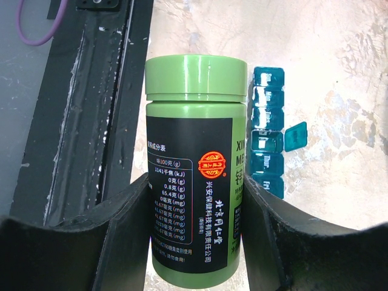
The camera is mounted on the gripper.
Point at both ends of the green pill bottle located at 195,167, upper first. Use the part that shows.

199,55 and 191,288

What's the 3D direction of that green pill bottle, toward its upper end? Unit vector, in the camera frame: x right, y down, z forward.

[0.03, -0.98, -0.18]

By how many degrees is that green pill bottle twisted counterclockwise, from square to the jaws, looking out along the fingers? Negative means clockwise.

-3

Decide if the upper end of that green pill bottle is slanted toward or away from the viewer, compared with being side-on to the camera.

Toward the viewer

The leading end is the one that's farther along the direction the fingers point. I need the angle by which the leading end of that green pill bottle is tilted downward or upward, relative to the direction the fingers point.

51° upward

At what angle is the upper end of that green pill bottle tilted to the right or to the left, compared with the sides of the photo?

2° to the right

